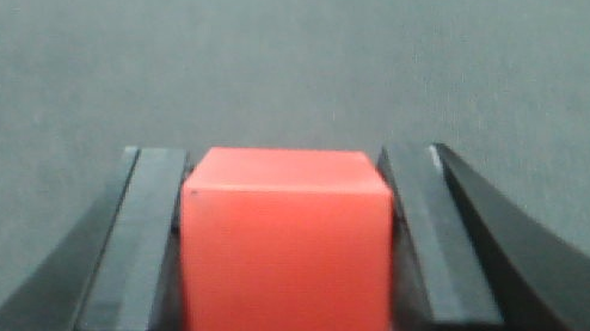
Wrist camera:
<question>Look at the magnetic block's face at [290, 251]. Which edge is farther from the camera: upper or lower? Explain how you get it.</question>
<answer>Normal (right, down, forward): (0.01, 0.28, -0.96)
Result: the lower edge</answer>
